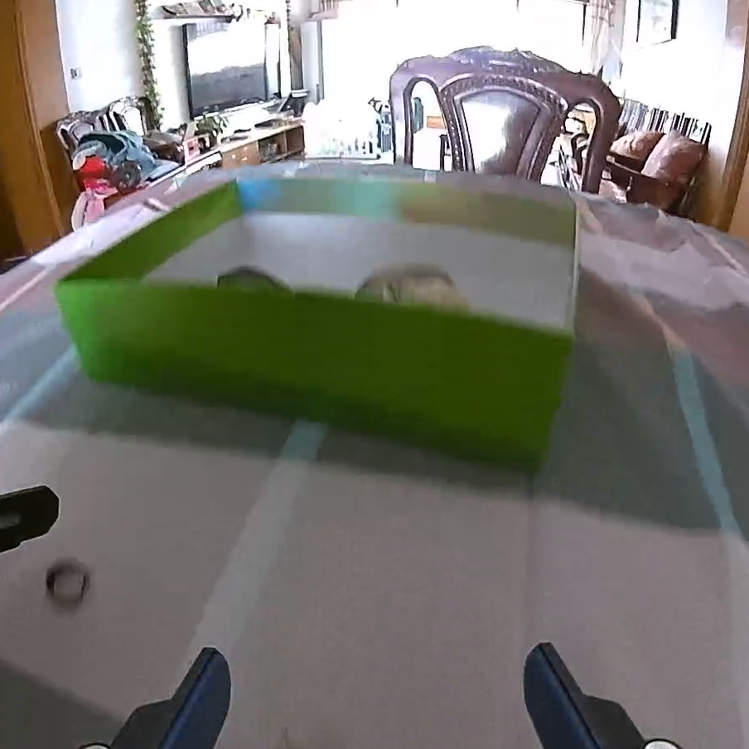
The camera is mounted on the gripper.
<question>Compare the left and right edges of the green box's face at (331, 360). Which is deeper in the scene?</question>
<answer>Left.</answer>
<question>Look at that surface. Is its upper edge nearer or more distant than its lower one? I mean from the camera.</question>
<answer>Nearer.</answer>
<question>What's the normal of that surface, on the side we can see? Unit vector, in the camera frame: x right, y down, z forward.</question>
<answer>x=-0.33, y=0.56, z=-0.76</answer>
